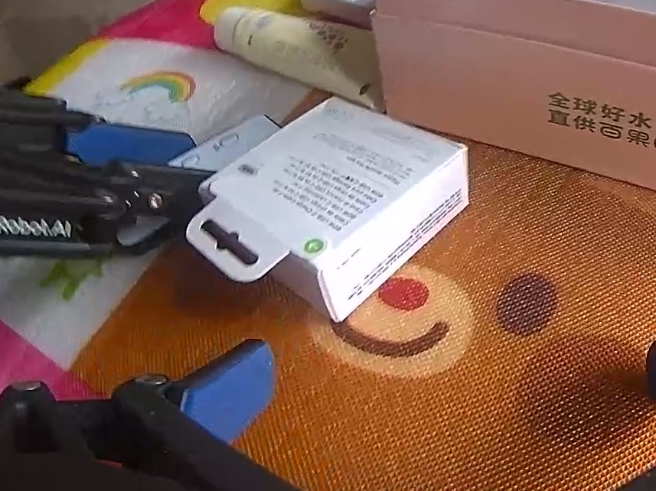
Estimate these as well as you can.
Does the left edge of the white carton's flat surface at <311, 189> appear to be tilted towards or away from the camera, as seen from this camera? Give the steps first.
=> Normal (right, down, forward): x=-0.20, y=-0.70, z=-0.69
Result: away from the camera
